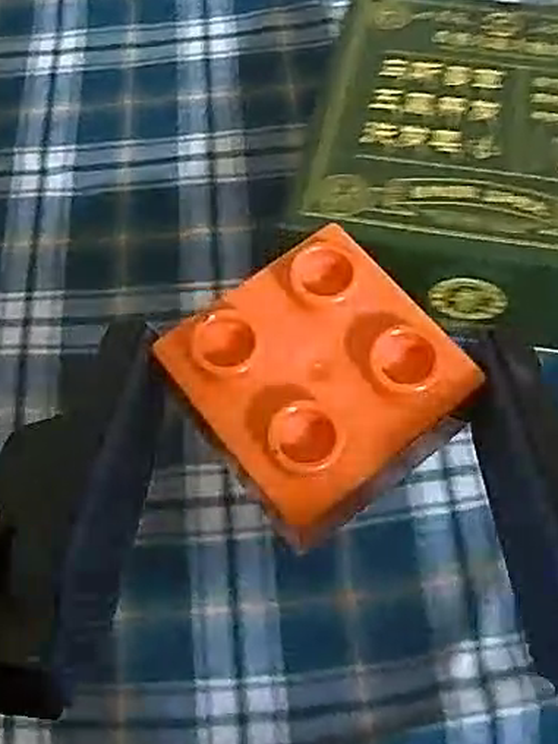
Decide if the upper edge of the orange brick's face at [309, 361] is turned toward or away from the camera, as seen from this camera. away from the camera
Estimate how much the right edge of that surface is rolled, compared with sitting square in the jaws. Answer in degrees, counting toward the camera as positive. 4
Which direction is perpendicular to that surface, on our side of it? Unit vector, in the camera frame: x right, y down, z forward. (-0.08, -0.40, -0.91)
